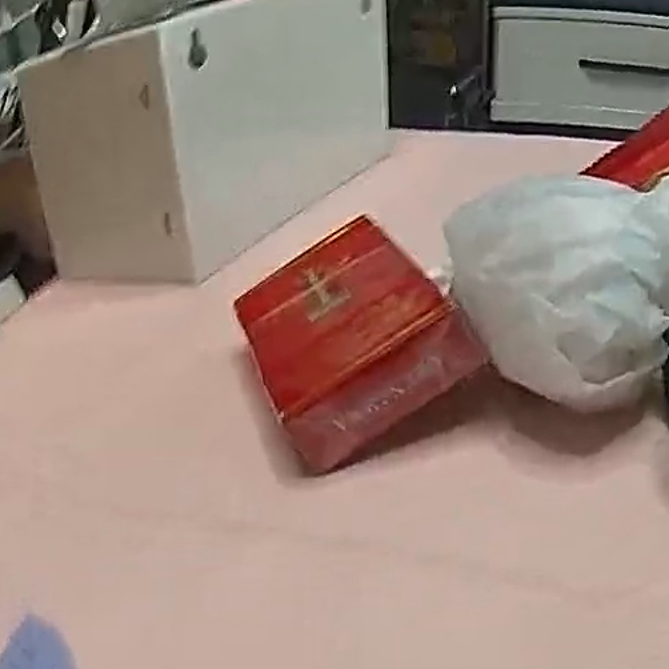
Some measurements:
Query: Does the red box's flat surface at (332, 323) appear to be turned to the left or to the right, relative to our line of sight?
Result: Left.
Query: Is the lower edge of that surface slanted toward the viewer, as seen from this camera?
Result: Yep.
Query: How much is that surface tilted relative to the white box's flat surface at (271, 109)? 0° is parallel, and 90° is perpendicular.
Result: 76°.
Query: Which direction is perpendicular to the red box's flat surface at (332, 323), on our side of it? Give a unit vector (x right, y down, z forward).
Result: [-0.48, -0.72, -0.50]
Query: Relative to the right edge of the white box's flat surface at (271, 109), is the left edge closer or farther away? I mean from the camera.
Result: Closer.
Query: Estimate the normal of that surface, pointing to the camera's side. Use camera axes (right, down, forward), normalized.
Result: [0.86, 0.12, -0.50]
